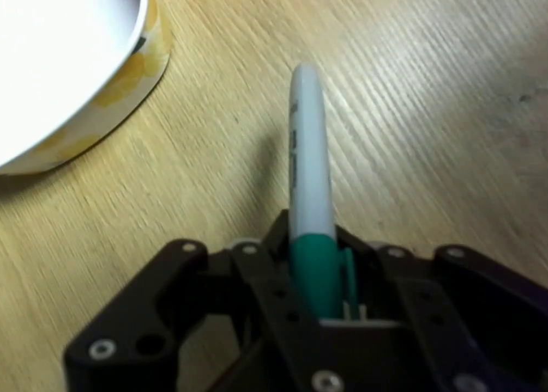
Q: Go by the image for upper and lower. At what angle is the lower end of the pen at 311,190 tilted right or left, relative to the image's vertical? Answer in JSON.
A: {"direction": "right", "degrees": 2}
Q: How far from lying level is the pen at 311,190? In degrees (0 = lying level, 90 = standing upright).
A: 35 degrees
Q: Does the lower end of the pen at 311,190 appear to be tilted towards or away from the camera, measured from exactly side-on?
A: Towards
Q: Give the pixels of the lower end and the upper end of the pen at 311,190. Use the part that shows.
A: 316,318 and 307,63
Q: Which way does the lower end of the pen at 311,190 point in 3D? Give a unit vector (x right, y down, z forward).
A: (-0.03, 0.81, -0.59)
